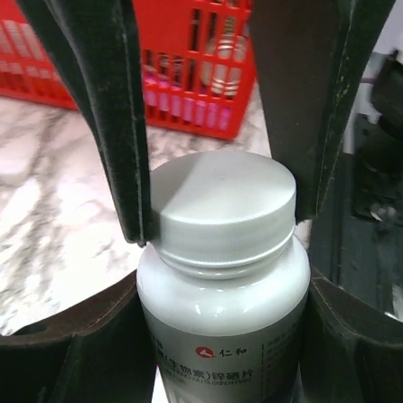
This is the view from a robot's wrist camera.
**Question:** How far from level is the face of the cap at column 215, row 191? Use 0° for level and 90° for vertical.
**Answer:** 20°.

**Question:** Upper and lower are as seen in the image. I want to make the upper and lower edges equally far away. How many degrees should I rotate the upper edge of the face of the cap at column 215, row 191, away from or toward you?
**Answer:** Turn it toward me by 60°.

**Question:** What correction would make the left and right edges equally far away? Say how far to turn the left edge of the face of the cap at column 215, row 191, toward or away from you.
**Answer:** Turn it toward me by 6°.

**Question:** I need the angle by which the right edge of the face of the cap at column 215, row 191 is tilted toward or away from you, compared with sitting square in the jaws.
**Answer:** 0°.

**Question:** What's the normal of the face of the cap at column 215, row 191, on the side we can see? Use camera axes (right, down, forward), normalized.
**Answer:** (-0.07, -0.85, -0.53)

